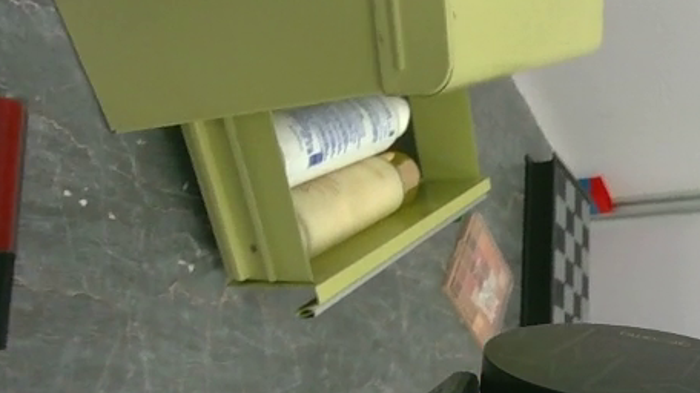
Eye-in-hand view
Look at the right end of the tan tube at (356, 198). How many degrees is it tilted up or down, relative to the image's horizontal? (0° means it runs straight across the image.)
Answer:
29 degrees up
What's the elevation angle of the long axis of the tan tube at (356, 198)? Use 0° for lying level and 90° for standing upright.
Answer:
0 degrees
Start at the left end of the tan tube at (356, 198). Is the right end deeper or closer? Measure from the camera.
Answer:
deeper
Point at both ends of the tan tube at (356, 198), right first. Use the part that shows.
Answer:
(416, 165) and (292, 233)
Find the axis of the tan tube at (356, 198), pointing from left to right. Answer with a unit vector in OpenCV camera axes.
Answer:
x=0.52, y=-0.31, z=0.80
